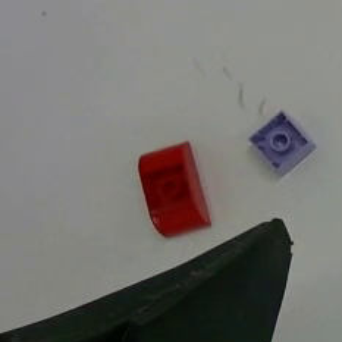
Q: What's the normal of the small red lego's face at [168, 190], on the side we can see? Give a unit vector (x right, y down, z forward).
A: [-0.34, -0.09, -0.94]
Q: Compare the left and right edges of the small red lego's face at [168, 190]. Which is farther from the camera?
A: left
